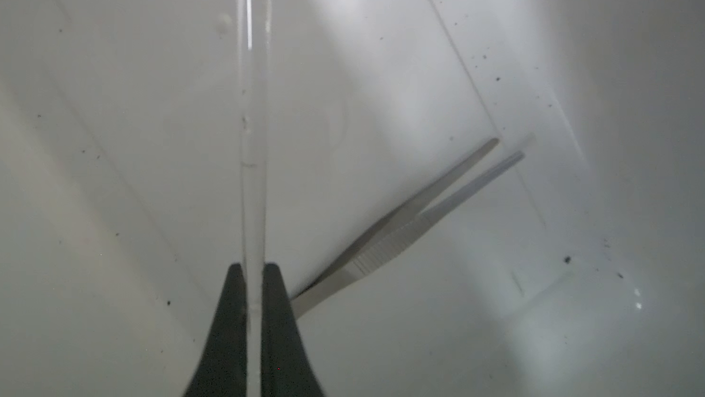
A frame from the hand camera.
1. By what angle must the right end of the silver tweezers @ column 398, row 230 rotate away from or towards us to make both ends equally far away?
Turn it 7 degrees away from us
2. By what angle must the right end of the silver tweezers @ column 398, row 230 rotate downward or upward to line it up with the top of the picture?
Turn it 37 degrees down
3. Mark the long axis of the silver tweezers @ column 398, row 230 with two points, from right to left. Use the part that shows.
column 514, row 144 and column 292, row 309
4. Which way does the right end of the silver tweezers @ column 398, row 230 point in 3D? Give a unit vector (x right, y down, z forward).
(0.78, -0.60, -0.16)
